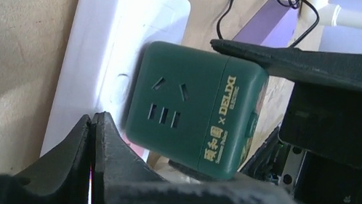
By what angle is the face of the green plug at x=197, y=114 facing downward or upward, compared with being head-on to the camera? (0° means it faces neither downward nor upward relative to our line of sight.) 3 degrees down
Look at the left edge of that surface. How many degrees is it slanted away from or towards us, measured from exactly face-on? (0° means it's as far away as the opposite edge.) 12 degrees away
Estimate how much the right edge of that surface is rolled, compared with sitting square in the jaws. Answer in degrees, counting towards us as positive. 28
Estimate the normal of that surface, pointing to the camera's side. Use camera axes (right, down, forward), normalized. [-0.25, 0.02, -0.97]
